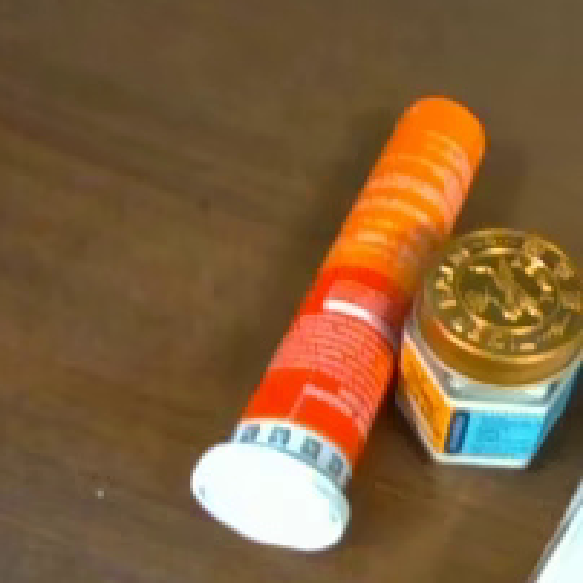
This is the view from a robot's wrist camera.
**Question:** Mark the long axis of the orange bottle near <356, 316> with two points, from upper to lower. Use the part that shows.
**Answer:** <455, 102> and <254, 539>

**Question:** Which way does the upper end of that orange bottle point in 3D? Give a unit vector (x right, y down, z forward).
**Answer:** (0.37, -0.70, 0.61)

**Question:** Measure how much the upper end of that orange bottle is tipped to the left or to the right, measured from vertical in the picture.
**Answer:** 25 degrees right

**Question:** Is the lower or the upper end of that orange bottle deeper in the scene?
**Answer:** upper

